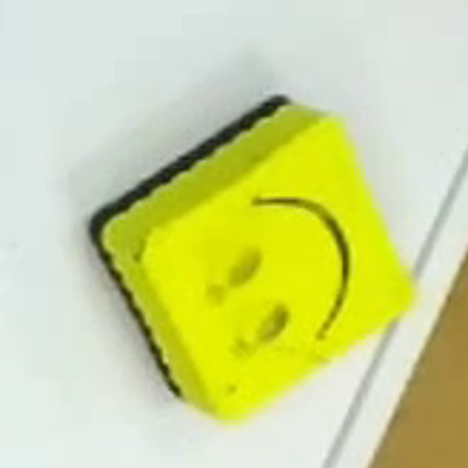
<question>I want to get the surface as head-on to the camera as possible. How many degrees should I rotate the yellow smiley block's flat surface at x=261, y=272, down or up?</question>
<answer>Turn it 17° up.</answer>
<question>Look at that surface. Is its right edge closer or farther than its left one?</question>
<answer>Farther.</answer>
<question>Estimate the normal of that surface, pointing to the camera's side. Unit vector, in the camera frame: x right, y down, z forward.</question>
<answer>[0.50, 0.23, -0.83]</answer>
